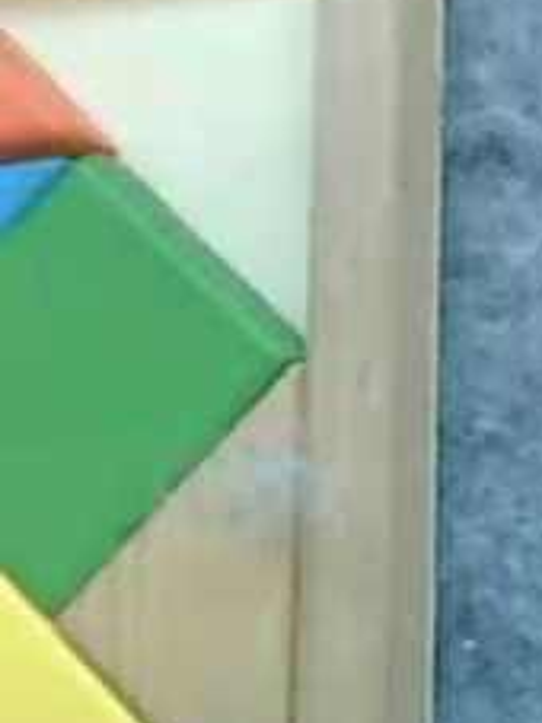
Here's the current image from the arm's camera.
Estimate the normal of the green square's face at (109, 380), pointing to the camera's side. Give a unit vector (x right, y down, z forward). [-0.54, -0.21, -0.82]
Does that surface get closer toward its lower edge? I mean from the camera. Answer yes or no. Yes
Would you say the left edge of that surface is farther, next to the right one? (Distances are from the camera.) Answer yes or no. Yes
